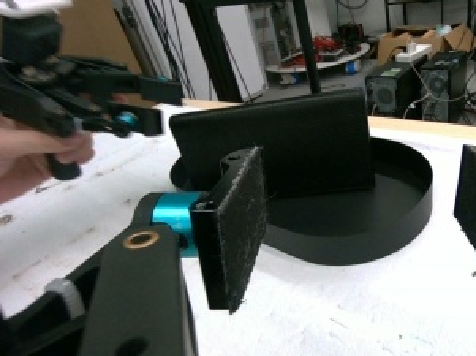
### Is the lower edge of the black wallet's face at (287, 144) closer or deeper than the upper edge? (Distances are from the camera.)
Deeper.

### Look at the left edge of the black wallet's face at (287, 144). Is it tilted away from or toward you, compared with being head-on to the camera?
Away.

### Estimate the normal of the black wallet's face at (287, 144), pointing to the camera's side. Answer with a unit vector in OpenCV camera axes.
[-0.34, 0.44, -0.83]

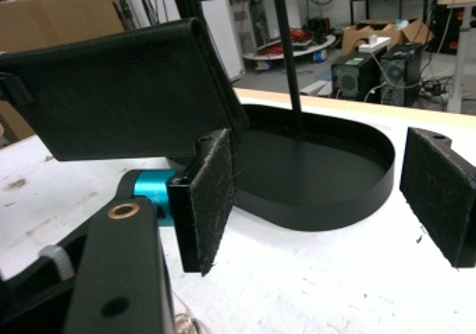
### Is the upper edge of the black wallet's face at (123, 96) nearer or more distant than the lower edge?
Nearer.

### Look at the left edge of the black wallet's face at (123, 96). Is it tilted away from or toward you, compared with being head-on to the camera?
Away.

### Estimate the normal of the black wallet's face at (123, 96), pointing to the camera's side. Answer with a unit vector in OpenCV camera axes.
[-0.35, 0.63, -0.69]

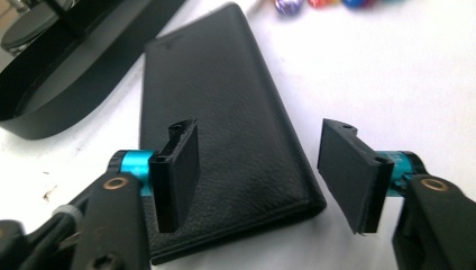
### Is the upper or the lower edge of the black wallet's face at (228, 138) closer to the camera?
Lower.

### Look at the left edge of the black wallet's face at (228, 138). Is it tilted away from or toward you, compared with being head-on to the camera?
Away.

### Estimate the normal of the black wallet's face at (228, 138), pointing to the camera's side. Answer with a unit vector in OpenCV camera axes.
[-0.33, -0.52, -0.79]

